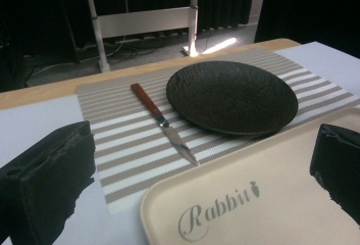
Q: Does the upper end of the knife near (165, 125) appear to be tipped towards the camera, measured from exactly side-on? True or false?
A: False
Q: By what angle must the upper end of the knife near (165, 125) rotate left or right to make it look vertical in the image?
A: Turn it right by 37°
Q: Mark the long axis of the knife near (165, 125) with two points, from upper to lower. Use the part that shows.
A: (133, 83) and (196, 167)
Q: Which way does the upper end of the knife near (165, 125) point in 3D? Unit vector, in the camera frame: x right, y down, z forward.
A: (-0.51, -0.61, 0.61)
